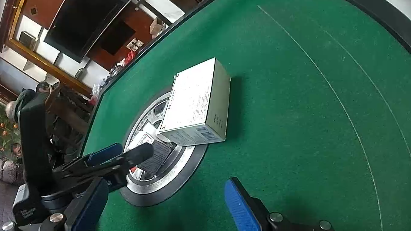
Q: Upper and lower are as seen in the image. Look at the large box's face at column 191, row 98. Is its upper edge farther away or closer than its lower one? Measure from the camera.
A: Farther away.
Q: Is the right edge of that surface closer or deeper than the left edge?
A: Closer.
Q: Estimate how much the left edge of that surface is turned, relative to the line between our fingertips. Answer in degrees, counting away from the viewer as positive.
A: 43
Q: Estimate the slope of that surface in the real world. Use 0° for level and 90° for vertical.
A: 1°.
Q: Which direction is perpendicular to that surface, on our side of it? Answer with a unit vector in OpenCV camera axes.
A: x=-0.55, y=-0.50, z=-0.66
